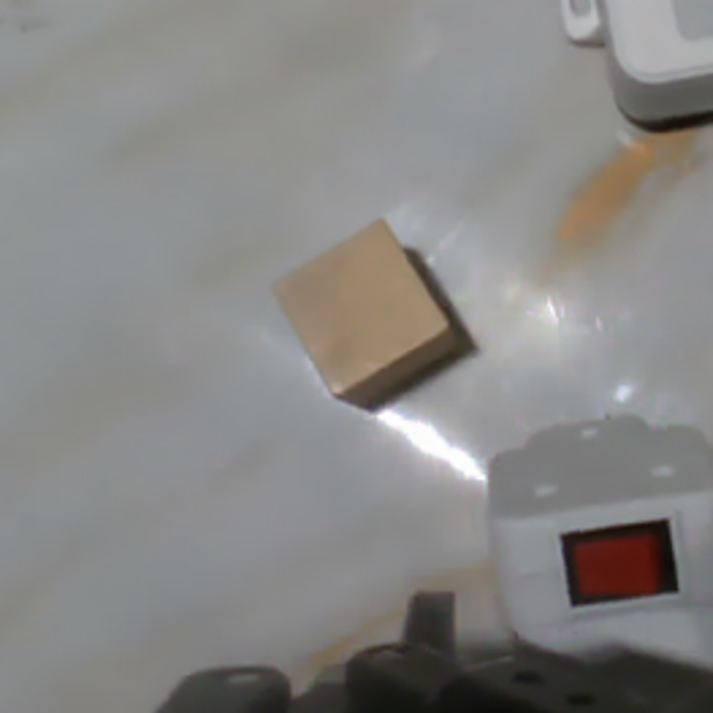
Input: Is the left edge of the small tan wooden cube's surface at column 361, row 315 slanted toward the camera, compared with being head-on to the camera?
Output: No
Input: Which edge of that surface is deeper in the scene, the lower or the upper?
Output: The upper edge
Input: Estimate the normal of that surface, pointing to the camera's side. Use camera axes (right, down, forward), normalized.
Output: (-0.20, -0.13, -0.97)
